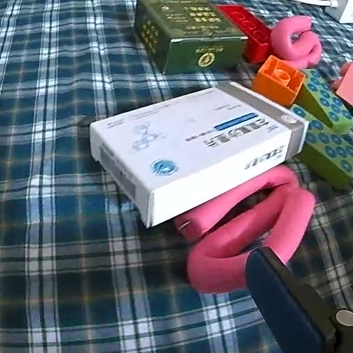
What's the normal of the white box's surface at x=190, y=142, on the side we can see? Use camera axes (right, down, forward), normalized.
[0.03, -0.76, -0.65]
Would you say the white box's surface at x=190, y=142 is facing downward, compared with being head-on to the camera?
No
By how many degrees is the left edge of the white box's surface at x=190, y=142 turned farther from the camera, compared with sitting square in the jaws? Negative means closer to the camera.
6
